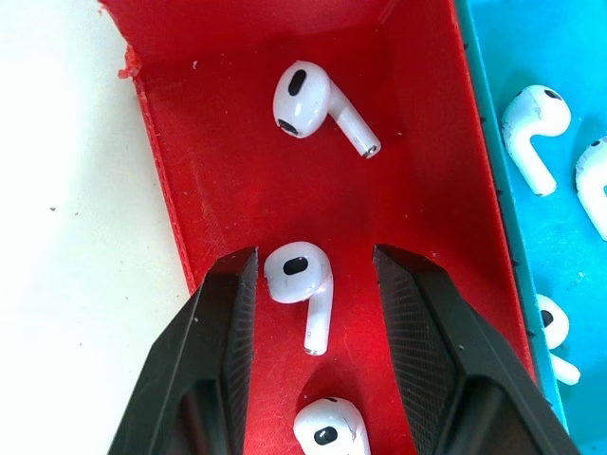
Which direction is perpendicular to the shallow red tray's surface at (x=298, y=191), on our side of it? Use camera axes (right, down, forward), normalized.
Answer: [0.13, 0.05, -0.99]
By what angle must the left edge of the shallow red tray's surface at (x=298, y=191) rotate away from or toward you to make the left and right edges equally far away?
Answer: turn it 7 deg away from me
